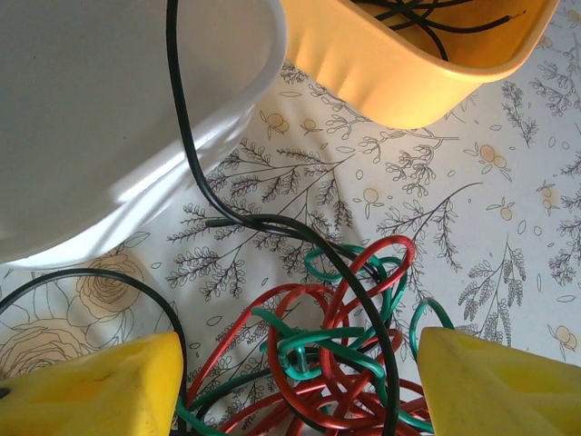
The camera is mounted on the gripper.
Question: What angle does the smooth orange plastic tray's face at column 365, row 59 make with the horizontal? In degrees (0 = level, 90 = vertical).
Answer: 79 deg

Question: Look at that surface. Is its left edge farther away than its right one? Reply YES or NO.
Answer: YES

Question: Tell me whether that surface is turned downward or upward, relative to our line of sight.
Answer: downward

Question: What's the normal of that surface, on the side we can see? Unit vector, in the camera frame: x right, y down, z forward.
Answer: x=-0.51, y=0.84, z=-0.20

